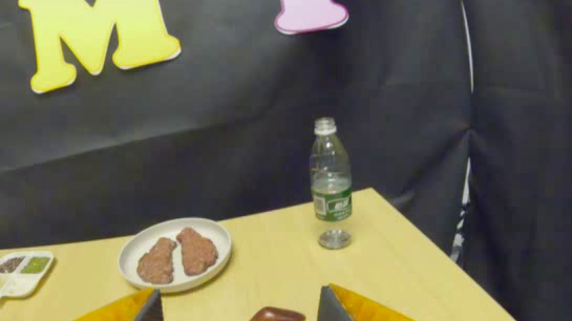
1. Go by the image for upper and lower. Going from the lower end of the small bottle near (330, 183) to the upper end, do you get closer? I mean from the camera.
Yes.
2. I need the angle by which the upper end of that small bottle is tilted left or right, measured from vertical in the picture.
Left by 4 deg.
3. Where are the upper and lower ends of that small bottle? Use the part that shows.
(324, 117) and (333, 248)
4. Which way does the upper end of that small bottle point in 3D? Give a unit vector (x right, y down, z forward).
[-0.11, -0.97, -0.20]
